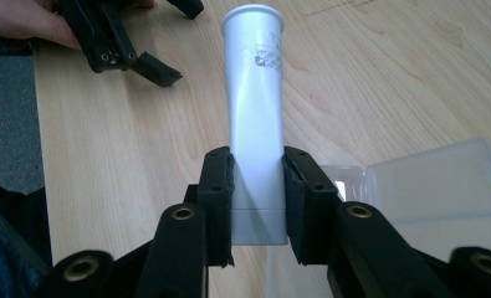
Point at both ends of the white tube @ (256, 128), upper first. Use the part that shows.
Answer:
(250, 5) and (261, 244)
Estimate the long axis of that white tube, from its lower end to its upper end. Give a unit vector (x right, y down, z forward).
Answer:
x=-0.04, y=-0.98, z=0.19
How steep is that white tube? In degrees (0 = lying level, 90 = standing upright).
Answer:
12°
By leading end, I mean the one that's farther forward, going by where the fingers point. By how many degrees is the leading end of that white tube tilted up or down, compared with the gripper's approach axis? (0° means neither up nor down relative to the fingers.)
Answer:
Up by 61°
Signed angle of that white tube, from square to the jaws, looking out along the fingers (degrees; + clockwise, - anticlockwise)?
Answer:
-2
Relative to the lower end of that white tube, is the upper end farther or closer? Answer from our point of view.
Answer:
Farther
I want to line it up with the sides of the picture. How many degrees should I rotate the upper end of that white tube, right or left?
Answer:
Turn it right by 3°
